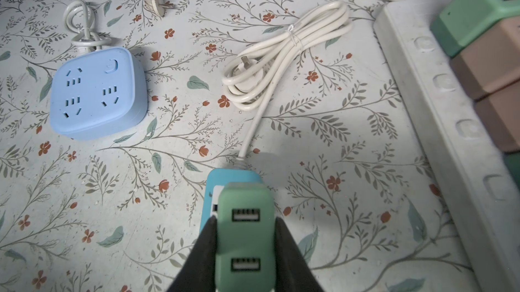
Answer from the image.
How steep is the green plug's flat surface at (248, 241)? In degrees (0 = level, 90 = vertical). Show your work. Normal (right, down, forward): [0.08, -0.12, -0.99]
Up: [-0.06, -0.25, -0.97]
Result: 11°
